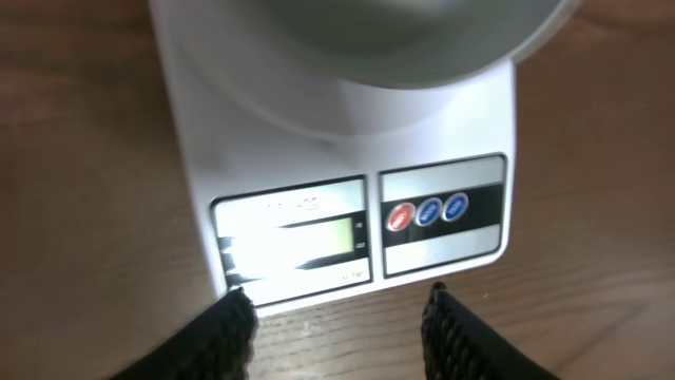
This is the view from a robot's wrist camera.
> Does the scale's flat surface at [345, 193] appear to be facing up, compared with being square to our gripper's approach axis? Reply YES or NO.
YES
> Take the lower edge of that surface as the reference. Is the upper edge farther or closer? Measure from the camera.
Closer
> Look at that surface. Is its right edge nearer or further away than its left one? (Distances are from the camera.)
Further away
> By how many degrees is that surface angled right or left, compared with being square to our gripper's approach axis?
Right by 14°
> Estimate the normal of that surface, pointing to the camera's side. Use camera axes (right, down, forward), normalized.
x=0.24, y=0.27, z=-0.93
